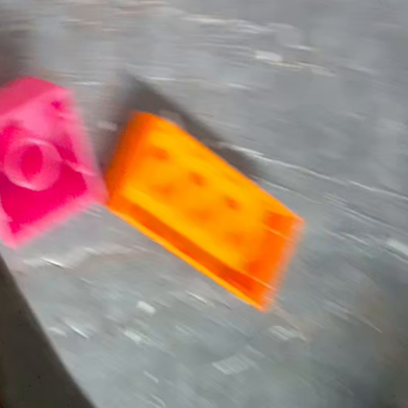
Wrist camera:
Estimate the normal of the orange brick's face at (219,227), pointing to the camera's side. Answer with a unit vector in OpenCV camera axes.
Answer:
[0.65, 0.34, -0.68]
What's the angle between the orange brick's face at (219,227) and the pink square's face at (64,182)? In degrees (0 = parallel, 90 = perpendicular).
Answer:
2°
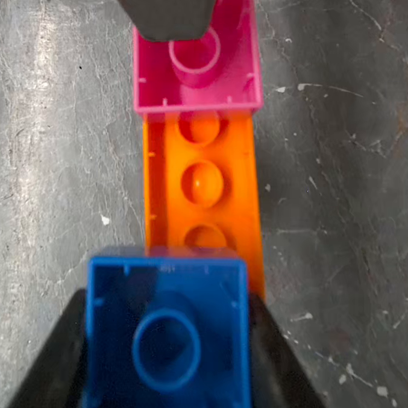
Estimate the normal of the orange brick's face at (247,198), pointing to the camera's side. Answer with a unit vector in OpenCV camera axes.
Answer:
[0.08, 0.06, -0.99]
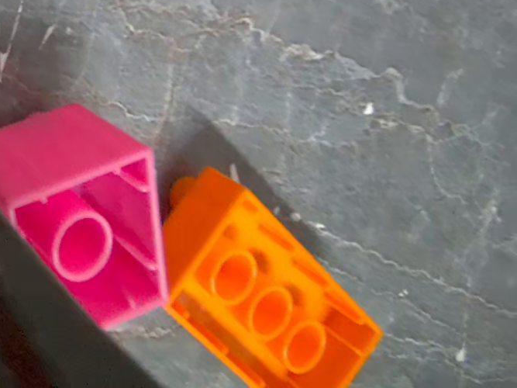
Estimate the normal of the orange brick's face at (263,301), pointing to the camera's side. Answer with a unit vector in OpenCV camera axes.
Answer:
[0.75, 0.45, -0.49]
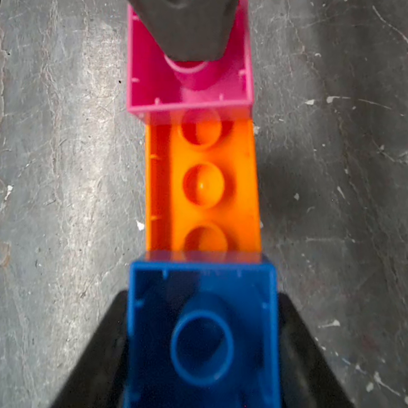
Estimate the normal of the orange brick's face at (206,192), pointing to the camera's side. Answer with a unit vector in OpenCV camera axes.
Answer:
[-0.12, 0.03, -0.99]
